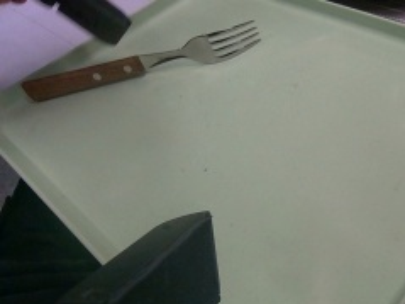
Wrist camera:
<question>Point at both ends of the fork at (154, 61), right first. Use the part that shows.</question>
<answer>(258, 34) and (26, 92)</answer>
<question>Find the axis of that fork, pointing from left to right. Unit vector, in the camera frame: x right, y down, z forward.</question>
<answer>x=0.93, y=-0.31, z=-0.18</answer>
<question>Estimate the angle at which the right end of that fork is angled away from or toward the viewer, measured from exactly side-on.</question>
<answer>toward by 13°</answer>
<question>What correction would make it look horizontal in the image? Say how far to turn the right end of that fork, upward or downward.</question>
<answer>turn it down by 14°</answer>
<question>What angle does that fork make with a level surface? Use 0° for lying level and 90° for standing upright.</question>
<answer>4°</answer>
